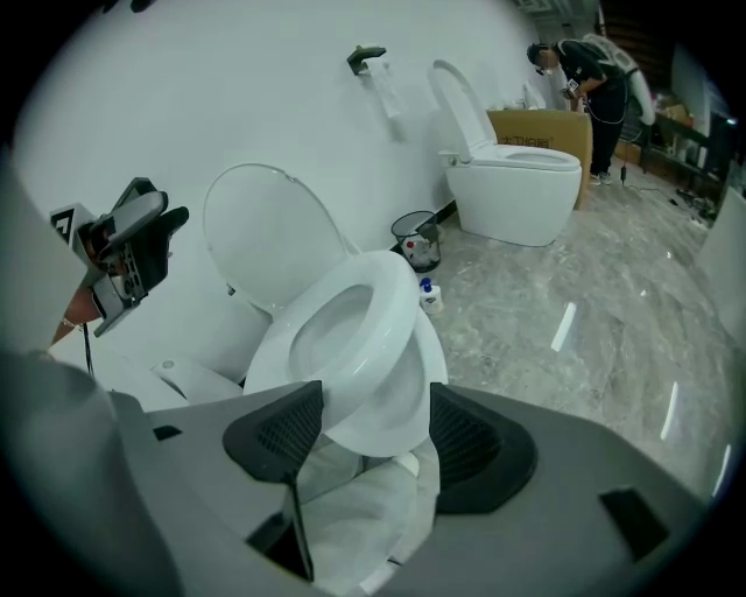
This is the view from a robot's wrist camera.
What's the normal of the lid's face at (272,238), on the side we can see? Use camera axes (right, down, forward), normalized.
[0.40, 0.33, -0.85]
